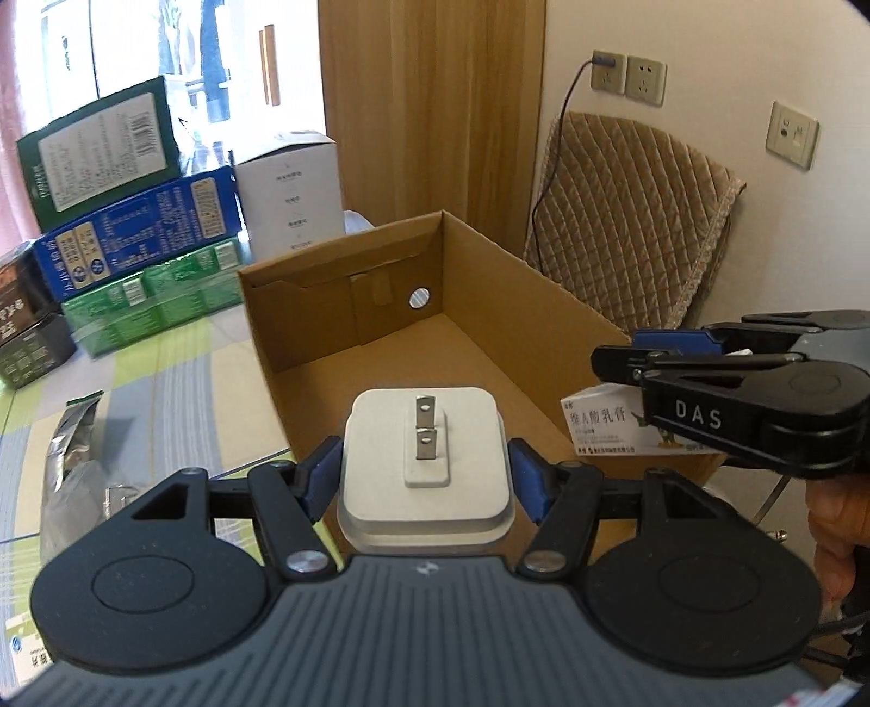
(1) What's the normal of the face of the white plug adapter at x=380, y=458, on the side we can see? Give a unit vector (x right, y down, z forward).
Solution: [0.00, -0.75, -0.66]
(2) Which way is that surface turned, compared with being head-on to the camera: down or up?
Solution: up
